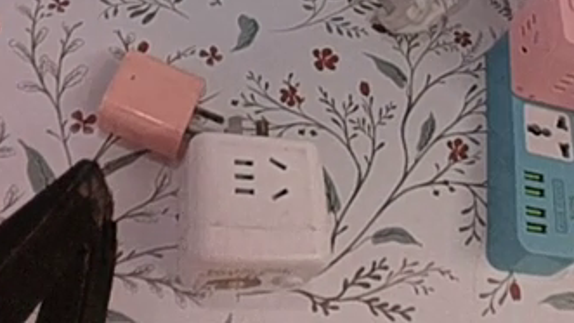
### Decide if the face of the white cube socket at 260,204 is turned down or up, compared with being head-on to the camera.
Up.

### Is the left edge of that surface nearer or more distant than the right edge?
Nearer.

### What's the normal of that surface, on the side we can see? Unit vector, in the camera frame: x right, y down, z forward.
[0.25, -0.39, -0.89]

